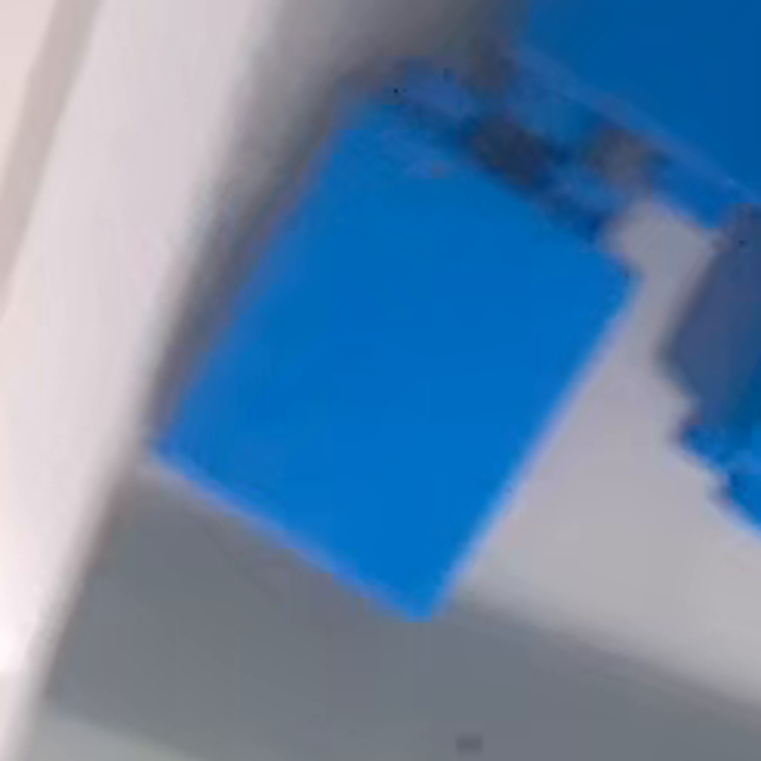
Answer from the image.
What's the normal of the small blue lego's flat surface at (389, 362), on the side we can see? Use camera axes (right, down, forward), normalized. [0.10, 0.24, -0.97]
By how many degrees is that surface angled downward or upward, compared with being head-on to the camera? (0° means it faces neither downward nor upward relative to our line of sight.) Down by 14°
